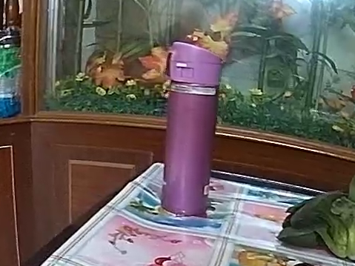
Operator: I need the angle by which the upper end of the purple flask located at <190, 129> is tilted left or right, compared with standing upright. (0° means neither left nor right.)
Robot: 3 degrees left
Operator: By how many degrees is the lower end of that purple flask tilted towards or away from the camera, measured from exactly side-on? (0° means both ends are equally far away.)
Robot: 10 degrees away from the camera
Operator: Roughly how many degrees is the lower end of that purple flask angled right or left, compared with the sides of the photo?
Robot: 5 degrees left
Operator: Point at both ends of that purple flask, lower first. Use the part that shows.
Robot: <182, 214> and <197, 44>
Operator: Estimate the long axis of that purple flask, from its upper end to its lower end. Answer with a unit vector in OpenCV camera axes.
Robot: [-0.08, 0.98, 0.18]
